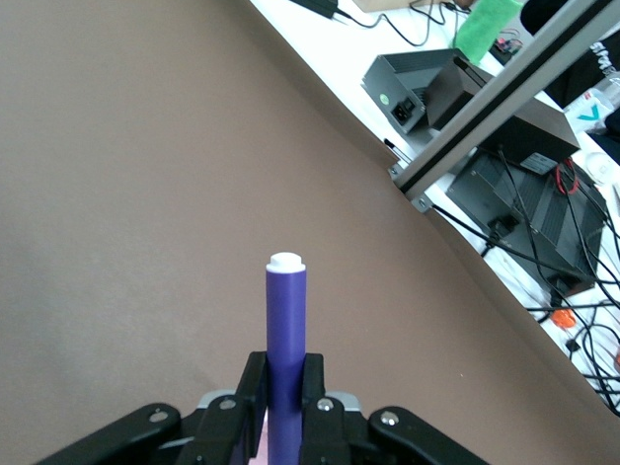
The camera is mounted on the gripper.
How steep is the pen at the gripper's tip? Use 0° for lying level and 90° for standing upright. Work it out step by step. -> Ends: upper 284,253; lower 285,464
Axis, lower to upper (right, down, forward): [0.00, -1.00, -0.09]
Up: [0.42, -0.48, -0.77]
Result: 33 deg
